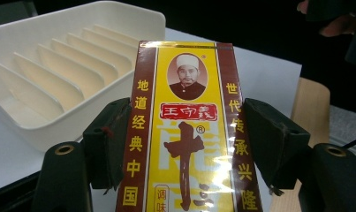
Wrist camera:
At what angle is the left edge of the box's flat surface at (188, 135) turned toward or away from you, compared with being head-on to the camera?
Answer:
toward me by 7 deg
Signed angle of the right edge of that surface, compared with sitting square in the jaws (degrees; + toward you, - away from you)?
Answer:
-1
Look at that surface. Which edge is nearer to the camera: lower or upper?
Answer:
the lower edge
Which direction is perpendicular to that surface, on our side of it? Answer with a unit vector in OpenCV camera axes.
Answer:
x=0.06, y=-0.50, z=-0.86
